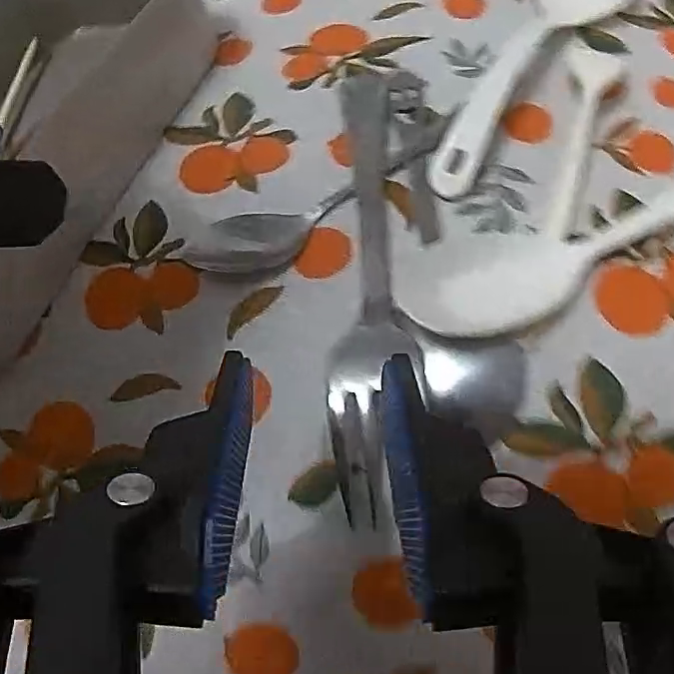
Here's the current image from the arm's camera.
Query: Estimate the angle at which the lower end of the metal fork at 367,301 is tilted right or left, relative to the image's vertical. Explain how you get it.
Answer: Ends: lower 352,525; upper 377,75
Result: Left by 3°
